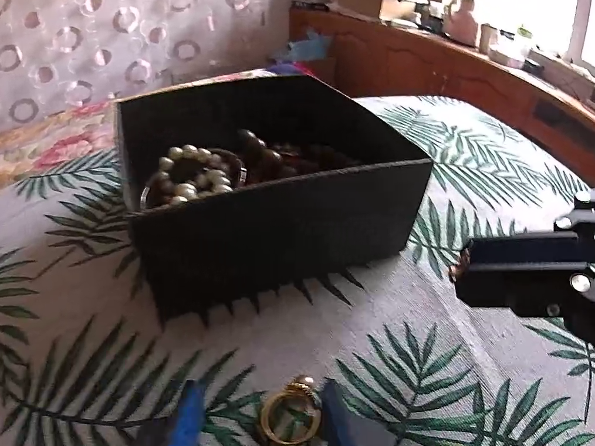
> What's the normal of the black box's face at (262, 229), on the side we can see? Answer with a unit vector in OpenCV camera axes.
x=0.42, y=0.60, z=-0.68
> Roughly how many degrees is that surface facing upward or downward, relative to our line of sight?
41 degrees down.
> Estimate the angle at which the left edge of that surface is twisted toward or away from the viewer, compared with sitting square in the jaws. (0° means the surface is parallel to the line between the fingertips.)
21 degrees toward.
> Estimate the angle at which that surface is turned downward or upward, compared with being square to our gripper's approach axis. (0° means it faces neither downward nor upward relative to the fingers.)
36 degrees down.
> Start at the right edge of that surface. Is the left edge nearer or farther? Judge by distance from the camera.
Nearer.
